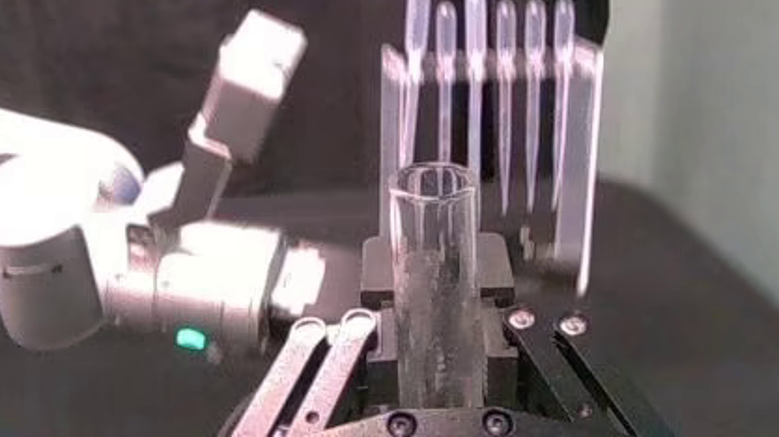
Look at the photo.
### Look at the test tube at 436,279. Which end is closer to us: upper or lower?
upper

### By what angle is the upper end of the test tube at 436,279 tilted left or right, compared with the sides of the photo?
left by 1°

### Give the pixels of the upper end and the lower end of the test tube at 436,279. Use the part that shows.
433,163 and 439,407

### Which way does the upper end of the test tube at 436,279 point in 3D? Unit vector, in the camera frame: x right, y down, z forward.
(-0.02, -0.98, -0.19)

